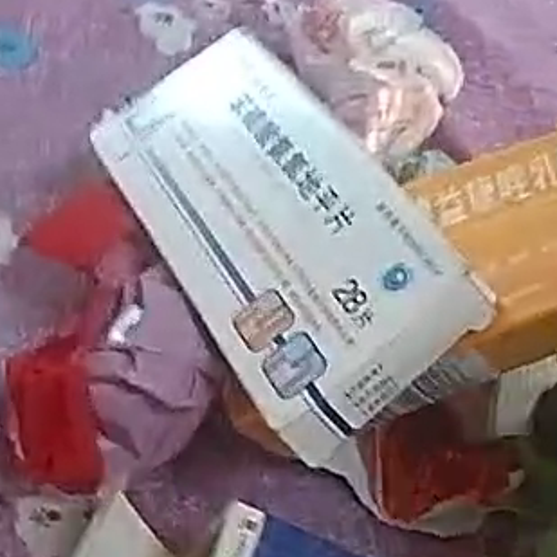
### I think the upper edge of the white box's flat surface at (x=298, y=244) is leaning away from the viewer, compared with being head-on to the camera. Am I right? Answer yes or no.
Yes

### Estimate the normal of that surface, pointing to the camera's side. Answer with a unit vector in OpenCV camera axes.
[-0.42, -0.49, -0.76]

